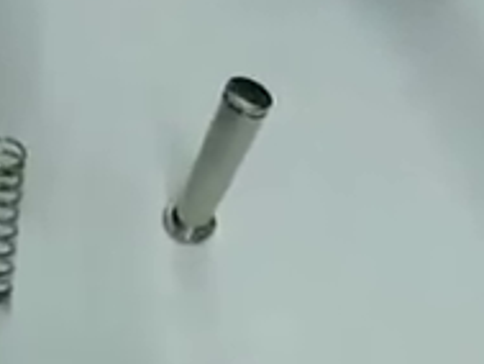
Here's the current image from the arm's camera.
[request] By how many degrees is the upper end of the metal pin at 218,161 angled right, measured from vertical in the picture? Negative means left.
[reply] 25
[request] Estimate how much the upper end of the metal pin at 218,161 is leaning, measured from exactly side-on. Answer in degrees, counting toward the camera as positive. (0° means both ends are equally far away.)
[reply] 47
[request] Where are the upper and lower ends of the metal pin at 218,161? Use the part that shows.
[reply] 254,80 and 180,241
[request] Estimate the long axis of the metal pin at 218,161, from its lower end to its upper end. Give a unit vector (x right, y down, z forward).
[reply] x=0.34, y=-0.60, z=-0.72
